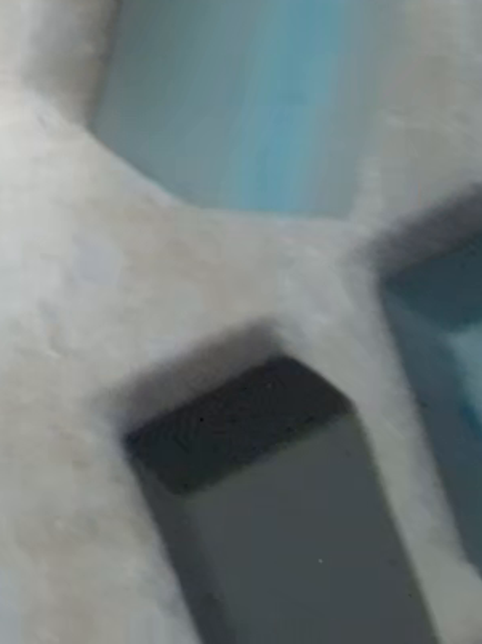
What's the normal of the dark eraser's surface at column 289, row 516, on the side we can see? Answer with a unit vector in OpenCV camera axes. [0.61, 0.48, -0.63]
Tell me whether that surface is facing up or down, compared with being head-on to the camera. Down
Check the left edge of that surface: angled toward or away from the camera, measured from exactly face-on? Toward
